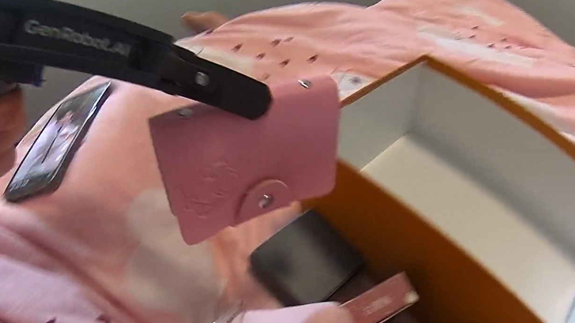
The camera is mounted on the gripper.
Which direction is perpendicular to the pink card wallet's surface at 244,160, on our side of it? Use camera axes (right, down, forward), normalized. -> (0.39, 0.30, -0.87)
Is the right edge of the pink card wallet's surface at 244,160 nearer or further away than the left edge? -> Further away.
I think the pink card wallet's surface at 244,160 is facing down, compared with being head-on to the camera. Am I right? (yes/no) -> Yes.
